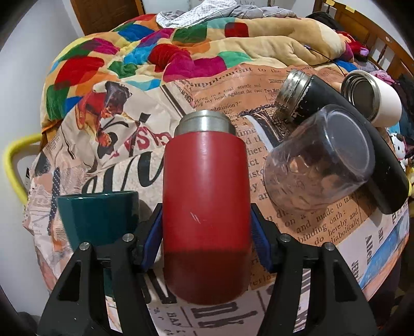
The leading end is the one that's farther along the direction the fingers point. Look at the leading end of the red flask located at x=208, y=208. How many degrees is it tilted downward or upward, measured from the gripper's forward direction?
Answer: Upward by 60°.
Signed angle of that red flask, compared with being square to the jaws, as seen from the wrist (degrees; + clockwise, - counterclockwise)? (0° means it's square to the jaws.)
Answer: -2
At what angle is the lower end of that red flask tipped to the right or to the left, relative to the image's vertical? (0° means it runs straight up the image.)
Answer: To the right by 1°.
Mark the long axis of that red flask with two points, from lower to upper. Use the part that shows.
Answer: x=210, y=304 and x=206, y=110
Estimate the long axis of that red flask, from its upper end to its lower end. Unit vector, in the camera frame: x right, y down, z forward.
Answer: [0.02, 0.97, -0.24]
